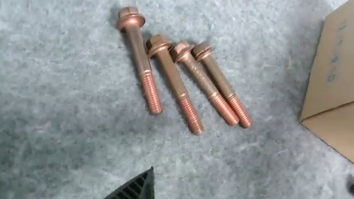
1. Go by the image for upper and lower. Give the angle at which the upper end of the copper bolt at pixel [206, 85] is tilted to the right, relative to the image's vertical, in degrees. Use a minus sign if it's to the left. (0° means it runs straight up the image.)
-37
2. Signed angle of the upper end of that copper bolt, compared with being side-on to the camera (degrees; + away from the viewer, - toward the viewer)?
-5
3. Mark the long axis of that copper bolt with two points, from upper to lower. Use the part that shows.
[176, 44] and [236, 124]
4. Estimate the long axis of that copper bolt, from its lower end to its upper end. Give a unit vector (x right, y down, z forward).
[-0.62, -0.78, -0.06]
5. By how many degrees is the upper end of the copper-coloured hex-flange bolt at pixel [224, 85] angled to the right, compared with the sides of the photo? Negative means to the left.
-33
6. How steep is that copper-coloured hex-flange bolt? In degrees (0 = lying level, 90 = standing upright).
4°.
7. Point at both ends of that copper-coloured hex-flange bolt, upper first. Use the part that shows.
[197, 44] and [250, 125]
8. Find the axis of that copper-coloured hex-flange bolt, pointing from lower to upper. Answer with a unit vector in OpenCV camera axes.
[-0.56, -0.83, 0.02]
